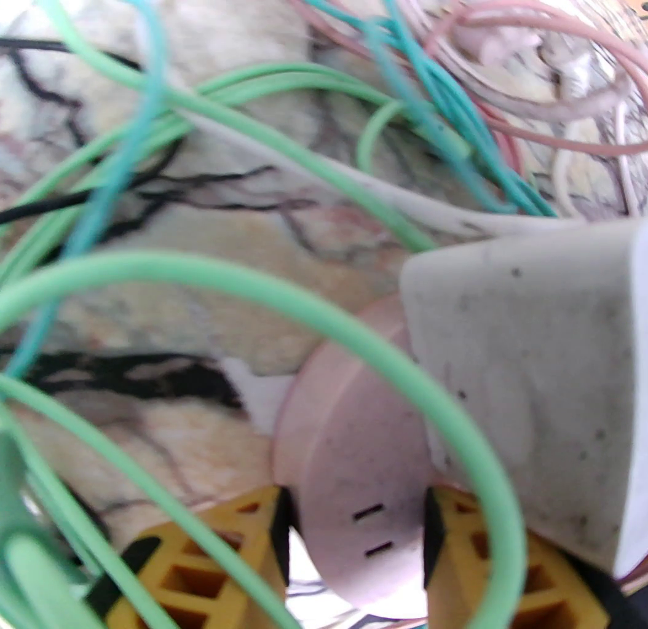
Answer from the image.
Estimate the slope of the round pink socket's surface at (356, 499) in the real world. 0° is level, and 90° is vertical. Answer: 11°
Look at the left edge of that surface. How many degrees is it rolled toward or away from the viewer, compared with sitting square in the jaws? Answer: 17° toward
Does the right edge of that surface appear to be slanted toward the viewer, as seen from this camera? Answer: no
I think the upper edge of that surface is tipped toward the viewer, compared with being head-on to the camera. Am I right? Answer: yes
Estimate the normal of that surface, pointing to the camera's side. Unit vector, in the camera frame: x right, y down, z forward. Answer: (0.25, 0.10, -0.96)
